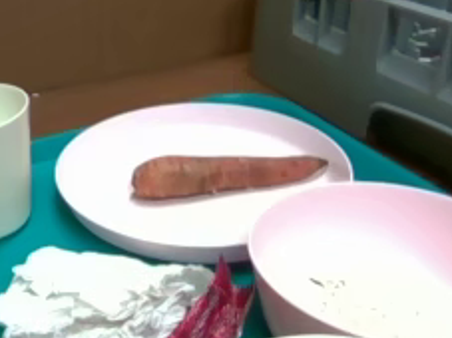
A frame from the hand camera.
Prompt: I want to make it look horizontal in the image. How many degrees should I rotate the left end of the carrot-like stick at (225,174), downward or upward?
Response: turn it up by 4°

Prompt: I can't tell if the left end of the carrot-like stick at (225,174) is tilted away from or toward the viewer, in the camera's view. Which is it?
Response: toward

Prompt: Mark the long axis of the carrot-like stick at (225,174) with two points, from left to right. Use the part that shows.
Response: (132,180) and (328,168)

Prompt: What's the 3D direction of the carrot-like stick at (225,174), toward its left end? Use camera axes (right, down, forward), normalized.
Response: x=-0.91, y=0.06, z=-0.40

